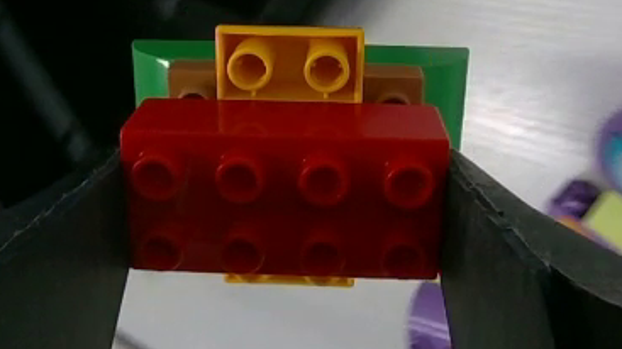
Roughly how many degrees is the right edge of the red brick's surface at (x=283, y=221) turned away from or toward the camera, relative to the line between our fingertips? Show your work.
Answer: Normal (right, down, forward): (-0.03, 0.35, -0.94)
Line between the fingertips: (1.00, 0.00, -0.01)
Result: 1 deg toward
